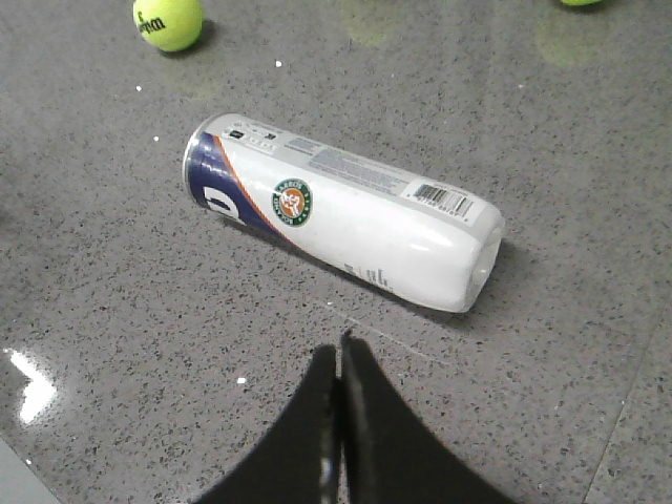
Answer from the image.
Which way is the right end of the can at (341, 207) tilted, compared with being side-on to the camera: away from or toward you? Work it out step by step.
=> Ends: right (491, 271); left (188, 142)
Axis, left to right (right, down, forward): x=0.81, y=0.39, z=-0.43
Result: toward me
